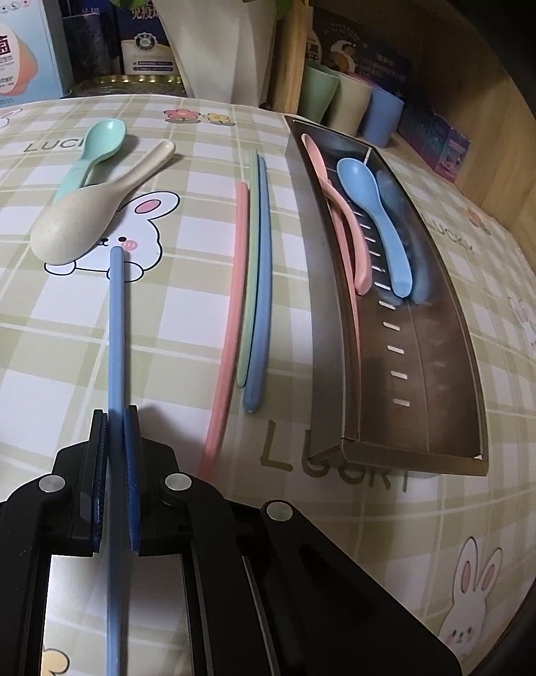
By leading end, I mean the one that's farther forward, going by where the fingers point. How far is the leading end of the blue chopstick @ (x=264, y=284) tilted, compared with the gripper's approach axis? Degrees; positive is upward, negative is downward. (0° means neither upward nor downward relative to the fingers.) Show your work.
Ends: upper (x=261, y=156); lower (x=251, y=413)
Axis, lower to upper (right, down, forward): [0.07, -0.83, 0.56]
Fingers: [-0.45, -0.24, 0.86]
Result: 47
